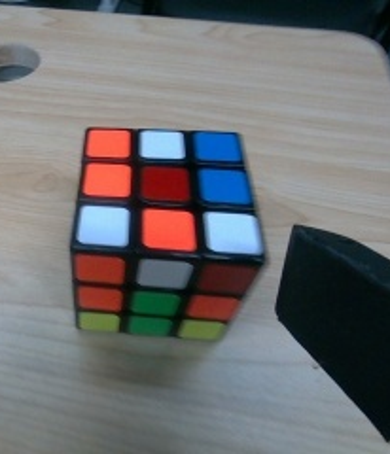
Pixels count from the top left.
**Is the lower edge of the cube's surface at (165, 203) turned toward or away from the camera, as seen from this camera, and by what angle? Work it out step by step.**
Normal (right, down, forward): [0.19, -0.61, -0.77]
Result: 41° toward the camera

